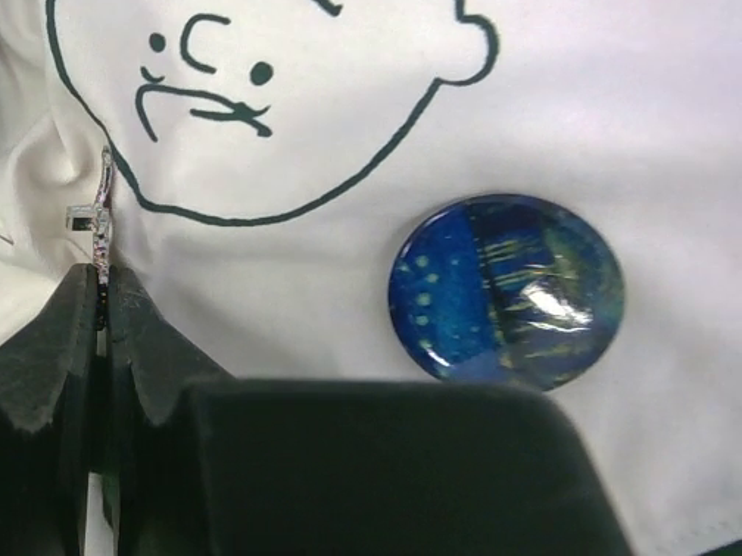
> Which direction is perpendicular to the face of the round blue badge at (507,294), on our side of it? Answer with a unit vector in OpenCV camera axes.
[0.06, 0.18, -0.98]
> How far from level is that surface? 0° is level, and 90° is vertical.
4 deg
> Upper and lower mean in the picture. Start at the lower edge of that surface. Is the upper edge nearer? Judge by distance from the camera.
Yep
